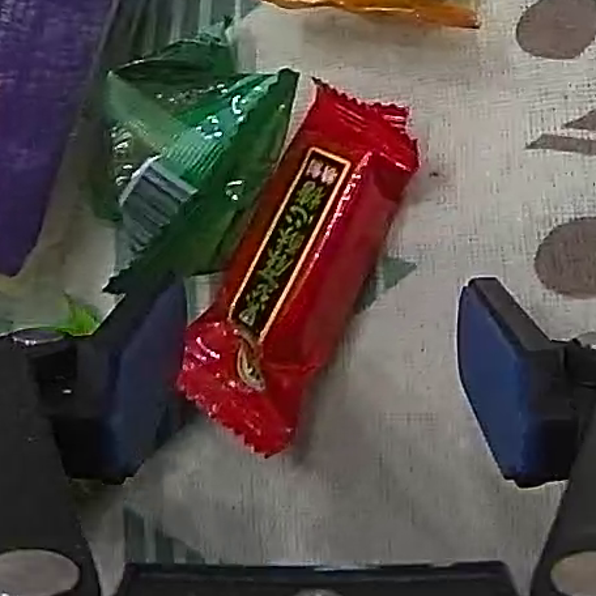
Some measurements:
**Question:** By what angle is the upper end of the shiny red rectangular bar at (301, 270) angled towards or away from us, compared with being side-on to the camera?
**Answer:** 5° towards us

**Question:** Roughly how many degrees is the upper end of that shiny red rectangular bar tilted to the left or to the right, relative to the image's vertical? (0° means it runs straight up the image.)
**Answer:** 25° to the right

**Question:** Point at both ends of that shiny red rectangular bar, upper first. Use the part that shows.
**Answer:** (378, 100) and (222, 438)

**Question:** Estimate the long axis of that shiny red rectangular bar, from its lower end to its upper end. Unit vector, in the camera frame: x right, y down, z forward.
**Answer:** x=0.41, y=-0.90, z=-0.11

